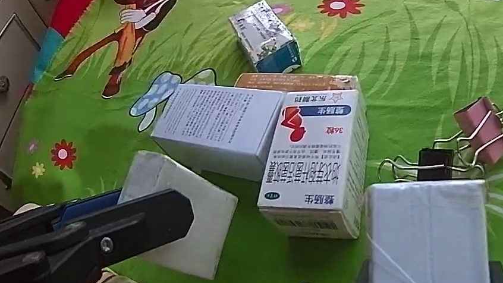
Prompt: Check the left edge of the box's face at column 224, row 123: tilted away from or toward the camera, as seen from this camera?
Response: Away from the camera.

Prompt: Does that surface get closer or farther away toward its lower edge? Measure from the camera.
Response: Closer.

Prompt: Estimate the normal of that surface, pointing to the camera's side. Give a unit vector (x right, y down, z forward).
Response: (-0.38, -0.52, -0.77)

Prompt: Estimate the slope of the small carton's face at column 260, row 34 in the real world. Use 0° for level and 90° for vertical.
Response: 1°.

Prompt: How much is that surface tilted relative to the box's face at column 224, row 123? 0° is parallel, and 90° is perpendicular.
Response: 2°.

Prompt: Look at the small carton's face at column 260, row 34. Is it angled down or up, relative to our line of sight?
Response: Up.

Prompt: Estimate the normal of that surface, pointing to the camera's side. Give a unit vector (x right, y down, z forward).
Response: (-0.41, -0.53, -0.74)

